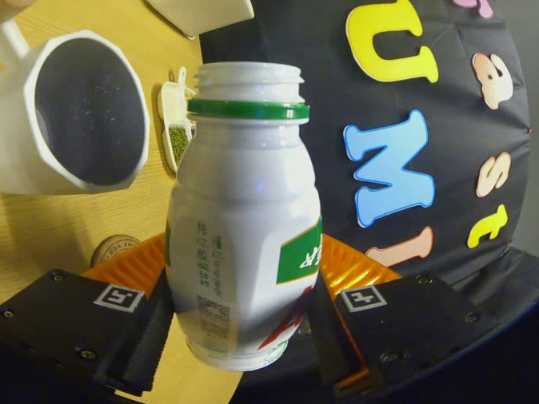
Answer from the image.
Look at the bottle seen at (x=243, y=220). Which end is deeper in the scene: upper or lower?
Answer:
the lower end
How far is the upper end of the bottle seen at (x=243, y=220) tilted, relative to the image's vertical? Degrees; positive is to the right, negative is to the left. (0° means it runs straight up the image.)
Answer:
5
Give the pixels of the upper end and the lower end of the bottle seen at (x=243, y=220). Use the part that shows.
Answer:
(x=257, y=62) and (x=228, y=370)
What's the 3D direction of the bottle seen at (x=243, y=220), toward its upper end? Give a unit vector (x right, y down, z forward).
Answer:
(0.08, -0.96, -0.25)
